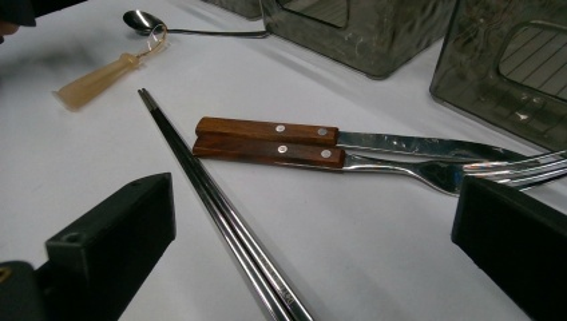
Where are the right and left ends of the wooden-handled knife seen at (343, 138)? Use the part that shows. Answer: (525, 157) and (196, 123)
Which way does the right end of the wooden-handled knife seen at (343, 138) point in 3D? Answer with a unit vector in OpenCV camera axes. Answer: x=0.97, y=0.12, z=-0.22
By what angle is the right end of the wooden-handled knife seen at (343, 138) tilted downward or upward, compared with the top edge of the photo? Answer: Downward by 6 deg
